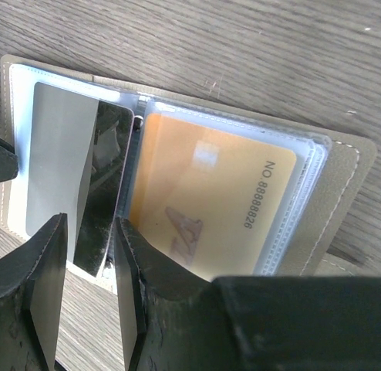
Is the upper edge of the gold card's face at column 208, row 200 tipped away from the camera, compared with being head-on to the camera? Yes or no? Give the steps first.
Normal (right, down, forward): (-0.28, 0.27, -0.92)
Result: No.
